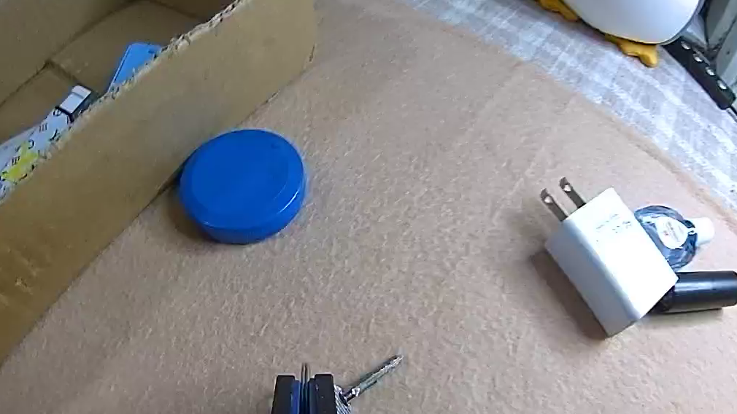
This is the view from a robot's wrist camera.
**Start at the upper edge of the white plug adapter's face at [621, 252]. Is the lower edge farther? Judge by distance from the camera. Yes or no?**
no

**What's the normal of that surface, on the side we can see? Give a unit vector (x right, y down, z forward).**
(0.02, -0.54, -0.84)

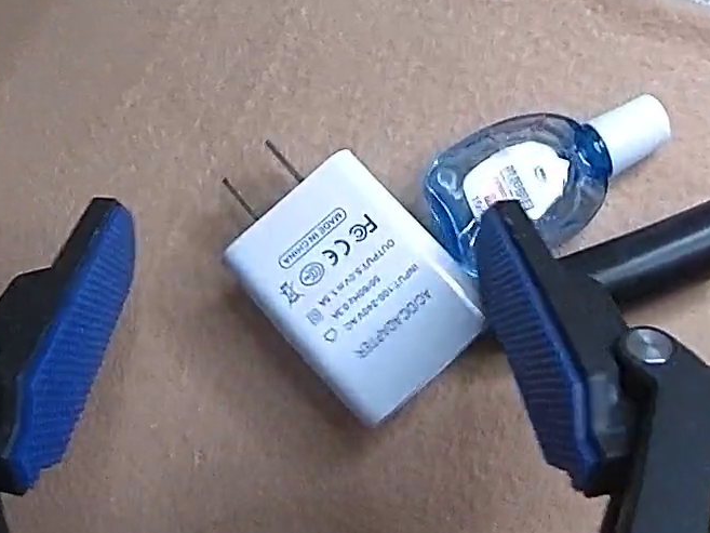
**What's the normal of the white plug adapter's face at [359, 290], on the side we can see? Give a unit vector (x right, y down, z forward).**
(-0.17, -0.15, -0.97)

